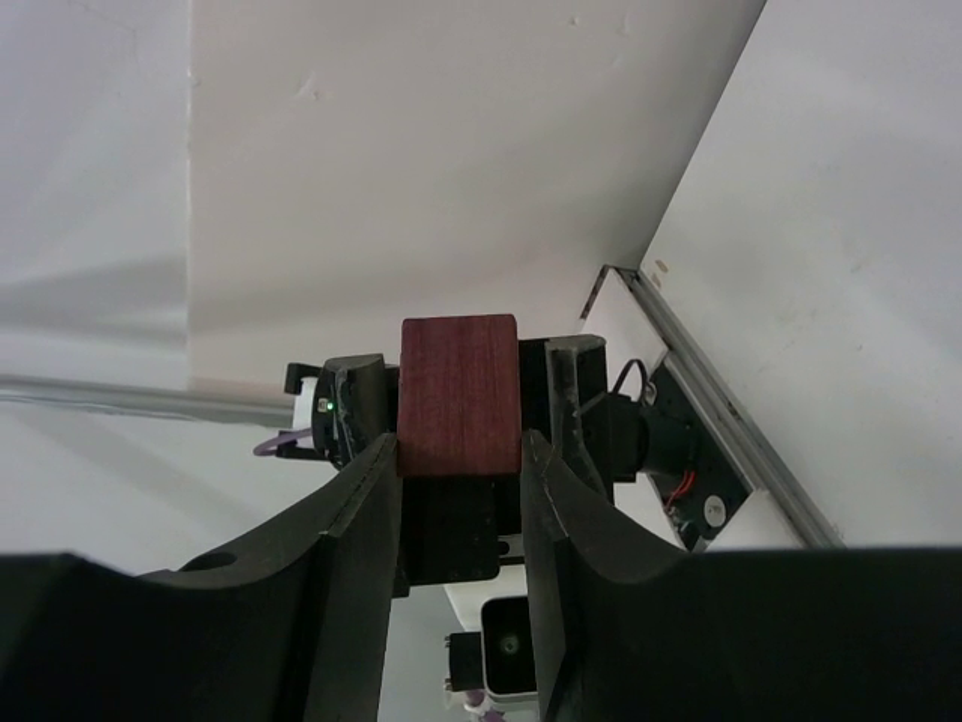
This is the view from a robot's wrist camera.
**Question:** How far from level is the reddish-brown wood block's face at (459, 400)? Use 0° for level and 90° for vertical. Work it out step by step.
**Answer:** Normal (right, down, forward): [-0.01, -0.37, -0.93]
Up: [-0.95, -0.11, -0.29]
Result: 71 degrees

